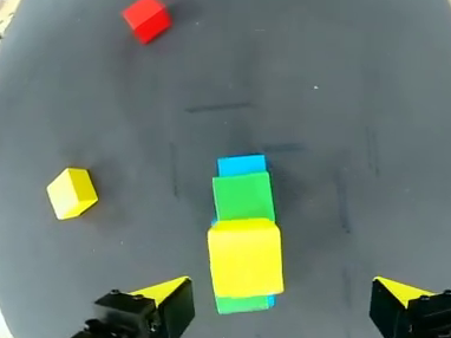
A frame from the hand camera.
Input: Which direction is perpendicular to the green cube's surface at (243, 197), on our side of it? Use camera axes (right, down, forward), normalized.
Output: [-0.06, -0.04, -1.00]
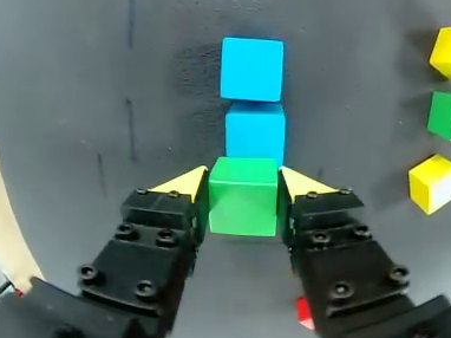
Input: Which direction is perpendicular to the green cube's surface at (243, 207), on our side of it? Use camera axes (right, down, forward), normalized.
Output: [-0.20, 0.42, -0.89]
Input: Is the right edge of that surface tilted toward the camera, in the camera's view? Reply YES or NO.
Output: YES
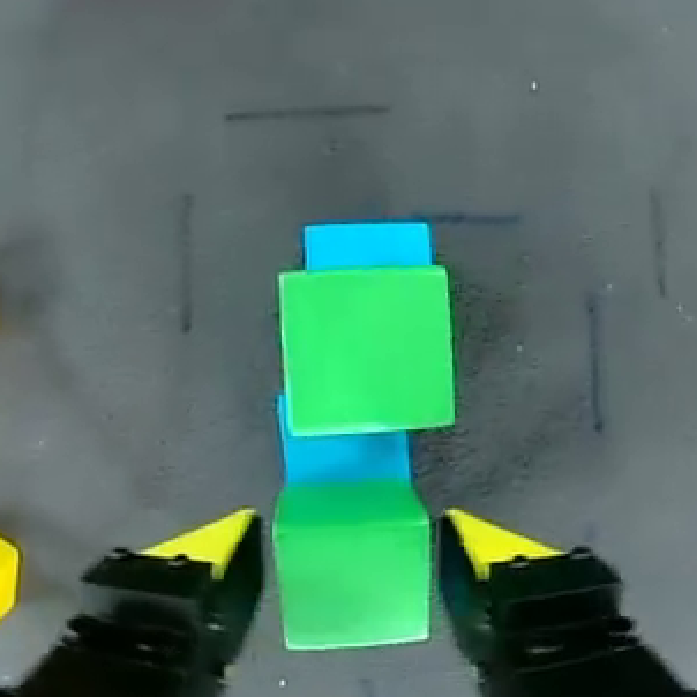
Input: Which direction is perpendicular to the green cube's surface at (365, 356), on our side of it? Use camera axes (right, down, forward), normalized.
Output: [0.05, 0.04, -1.00]
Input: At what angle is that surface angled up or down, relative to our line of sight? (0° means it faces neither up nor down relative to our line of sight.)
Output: 3° down
